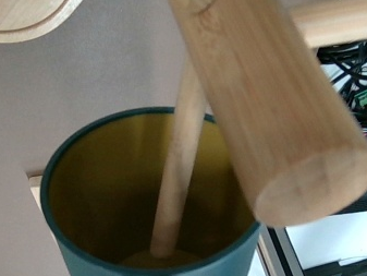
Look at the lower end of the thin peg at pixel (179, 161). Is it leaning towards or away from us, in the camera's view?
away
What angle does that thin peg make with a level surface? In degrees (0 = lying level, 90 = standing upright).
9 degrees
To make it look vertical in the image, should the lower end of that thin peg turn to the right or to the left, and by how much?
turn it right by 12 degrees
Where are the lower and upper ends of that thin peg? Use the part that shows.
(159, 258) and (200, 57)
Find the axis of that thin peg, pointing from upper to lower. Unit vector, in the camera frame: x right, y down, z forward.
x=-0.16, y=0.79, z=0.58
